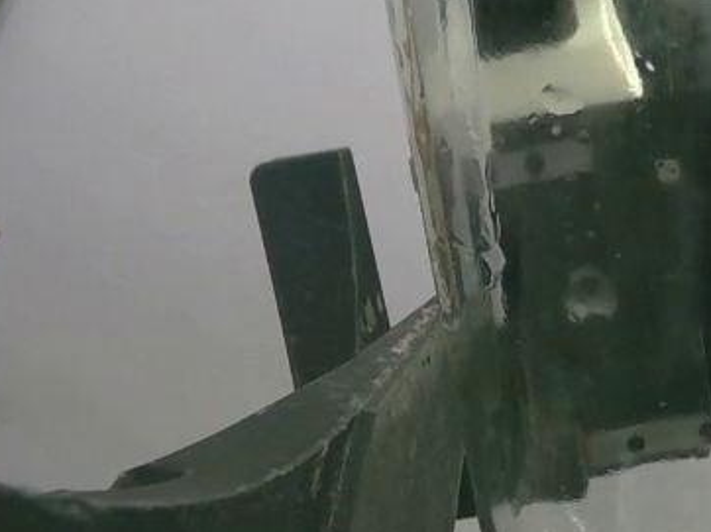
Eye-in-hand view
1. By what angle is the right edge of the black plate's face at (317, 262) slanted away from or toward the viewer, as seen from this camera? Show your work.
Normal (right, down, forward): (-0.30, -0.13, -0.94)
Result: 20° toward.
